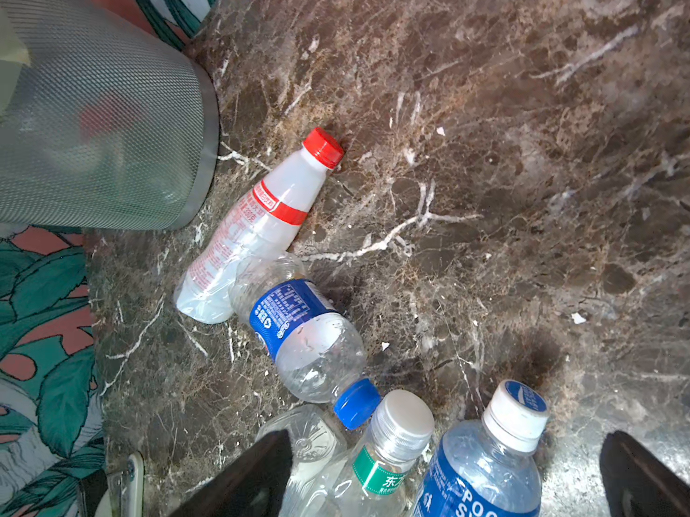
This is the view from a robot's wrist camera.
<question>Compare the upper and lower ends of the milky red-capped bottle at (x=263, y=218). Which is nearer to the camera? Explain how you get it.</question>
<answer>Ends: lower (x=179, y=310); upper (x=335, y=140)
Axis, upper to lower (right, down, forward): [-0.67, 0.68, 0.29]
Result: The upper end.</answer>
